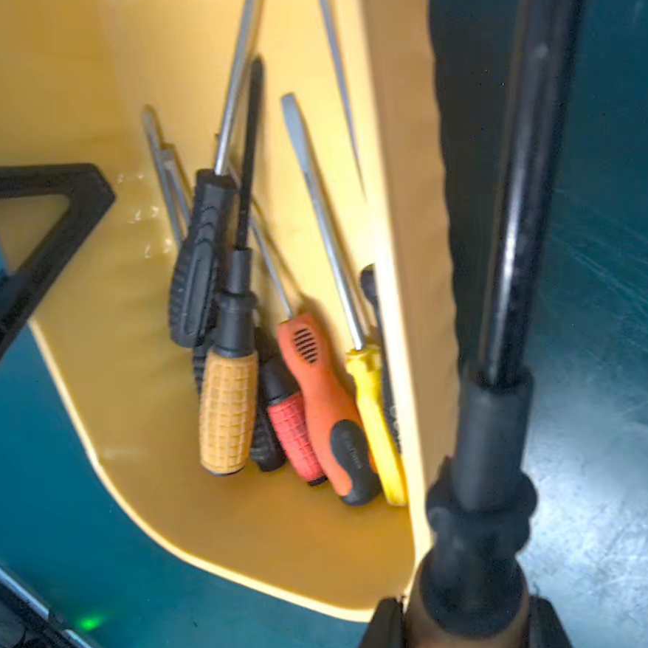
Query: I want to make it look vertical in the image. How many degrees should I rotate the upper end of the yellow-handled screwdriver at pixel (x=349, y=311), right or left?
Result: Turn it right by 15 deg.
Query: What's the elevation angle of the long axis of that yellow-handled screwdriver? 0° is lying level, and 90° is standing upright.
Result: 2 deg.
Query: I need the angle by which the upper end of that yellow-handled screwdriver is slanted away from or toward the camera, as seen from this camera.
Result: 0 deg.
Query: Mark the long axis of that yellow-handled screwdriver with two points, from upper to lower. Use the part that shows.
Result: (x=291, y=93) and (x=401, y=506)
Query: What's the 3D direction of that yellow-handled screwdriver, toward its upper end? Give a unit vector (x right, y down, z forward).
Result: (-0.27, -0.96, -0.01)
